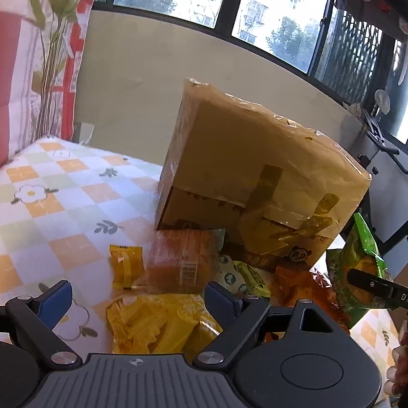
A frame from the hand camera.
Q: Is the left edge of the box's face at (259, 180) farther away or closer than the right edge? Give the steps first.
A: Normal (right, down, forward): x=0.07, y=0.53, z=-0.85
Result: Closer.
